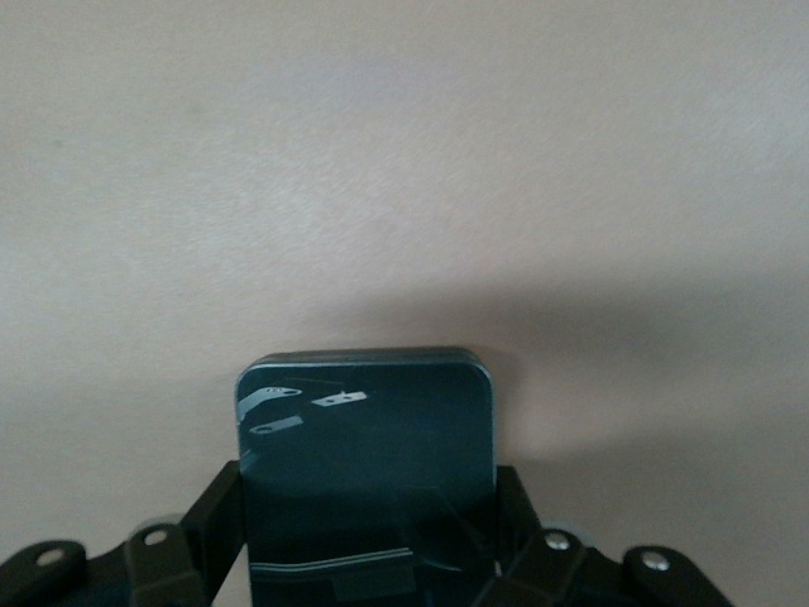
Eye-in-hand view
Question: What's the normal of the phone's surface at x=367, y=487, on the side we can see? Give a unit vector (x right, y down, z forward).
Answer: x=-0.02, y=0.01, z=-1.00

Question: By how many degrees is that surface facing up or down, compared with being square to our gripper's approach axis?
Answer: up by 6 deg

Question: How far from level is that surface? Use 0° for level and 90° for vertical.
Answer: 5 deg

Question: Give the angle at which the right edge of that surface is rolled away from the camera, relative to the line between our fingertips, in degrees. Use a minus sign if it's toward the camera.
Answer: -2

